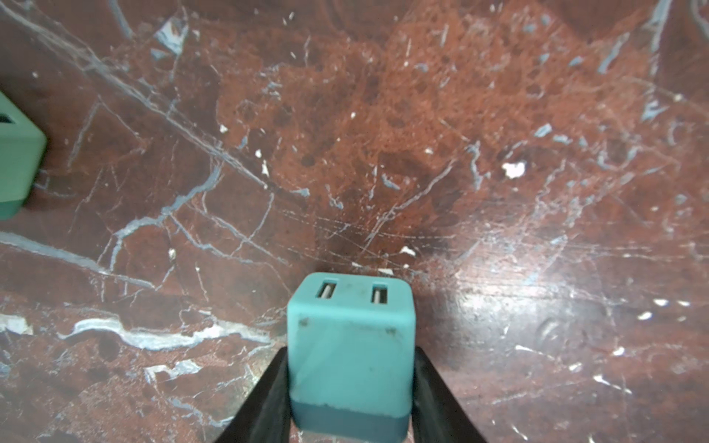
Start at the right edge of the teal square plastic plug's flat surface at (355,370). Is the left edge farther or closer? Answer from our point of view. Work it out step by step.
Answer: Normal (right, down, forward): (-0.15, 0.19, -0.97)
Result: Farther.
